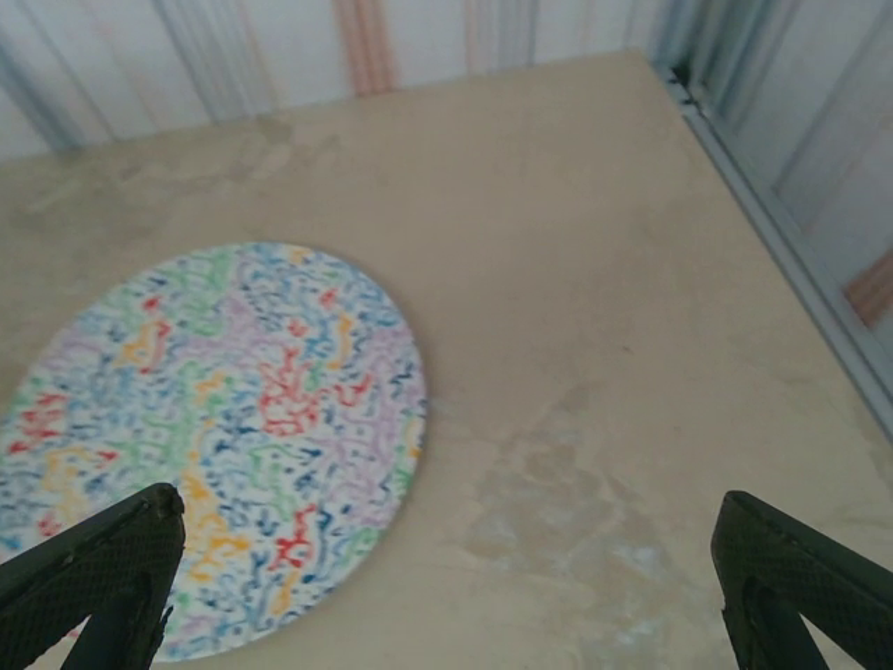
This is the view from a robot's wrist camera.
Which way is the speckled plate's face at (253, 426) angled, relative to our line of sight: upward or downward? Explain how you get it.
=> Normal (right, down, forward): x=-0.06, y=-0.51, z=-0.86
Result: upward
